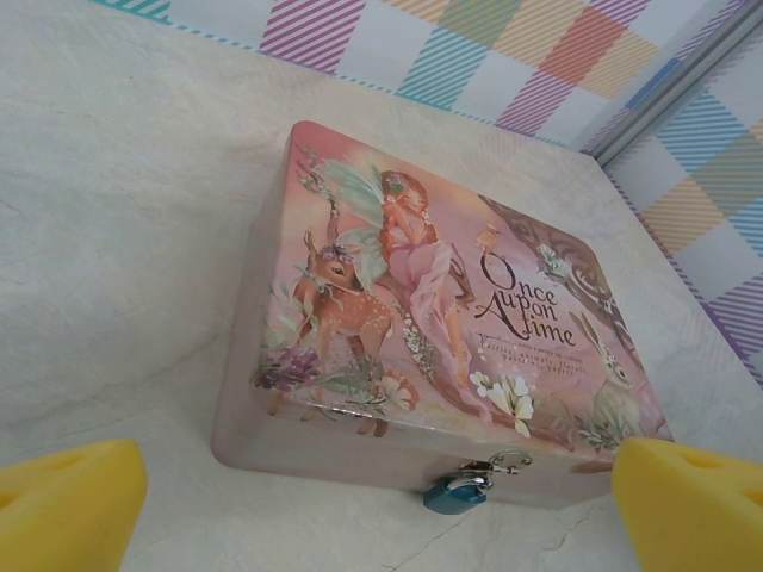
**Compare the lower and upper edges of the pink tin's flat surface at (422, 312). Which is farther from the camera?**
Upper.

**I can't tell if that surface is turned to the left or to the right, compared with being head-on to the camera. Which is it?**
Right.

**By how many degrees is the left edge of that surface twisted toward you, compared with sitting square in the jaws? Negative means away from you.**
29

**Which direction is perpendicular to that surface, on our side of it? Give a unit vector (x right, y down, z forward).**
[0.48, -0.55, -0.68]

